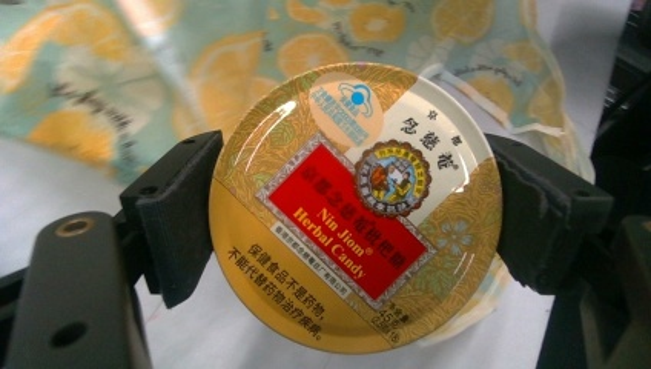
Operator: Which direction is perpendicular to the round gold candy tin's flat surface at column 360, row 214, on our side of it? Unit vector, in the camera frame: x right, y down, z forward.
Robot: x=0.02, y=0.07, z=-1.00
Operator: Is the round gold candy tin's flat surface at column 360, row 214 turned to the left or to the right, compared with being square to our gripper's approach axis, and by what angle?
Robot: Right by 1 degree.
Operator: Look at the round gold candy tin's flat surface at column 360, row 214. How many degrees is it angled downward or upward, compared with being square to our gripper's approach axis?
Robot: Up by 13 degrees.
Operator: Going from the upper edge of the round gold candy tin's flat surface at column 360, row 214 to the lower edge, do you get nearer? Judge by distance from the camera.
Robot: No.
